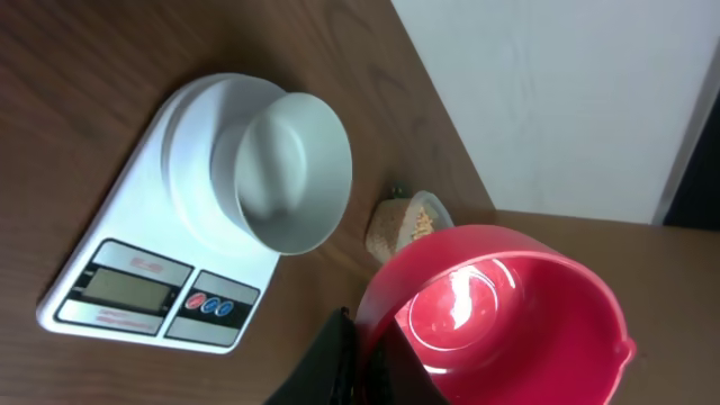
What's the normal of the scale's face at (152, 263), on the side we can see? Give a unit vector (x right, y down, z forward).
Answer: (0.78, 0.20, -0.60)
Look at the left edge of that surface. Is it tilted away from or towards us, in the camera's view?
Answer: Towards.
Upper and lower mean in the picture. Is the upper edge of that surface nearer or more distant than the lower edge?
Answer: Nearer.
